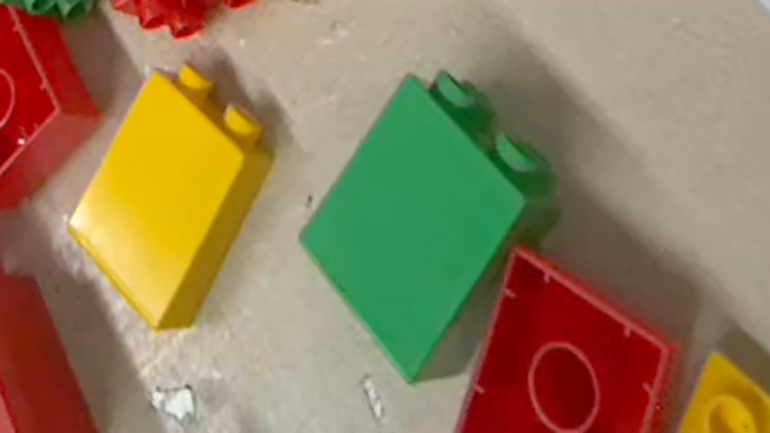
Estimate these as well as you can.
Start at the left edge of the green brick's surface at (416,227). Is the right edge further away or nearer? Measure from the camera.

Nearer

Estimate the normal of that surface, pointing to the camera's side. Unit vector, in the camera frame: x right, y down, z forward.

[-0.32, -0.02, -0.95]

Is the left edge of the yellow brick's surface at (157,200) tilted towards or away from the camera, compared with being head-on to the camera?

Away from the camera

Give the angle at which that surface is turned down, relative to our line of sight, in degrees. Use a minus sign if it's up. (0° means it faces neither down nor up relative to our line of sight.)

-2

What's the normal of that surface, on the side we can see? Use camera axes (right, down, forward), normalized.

[-0.31, -0.01, -0.95]

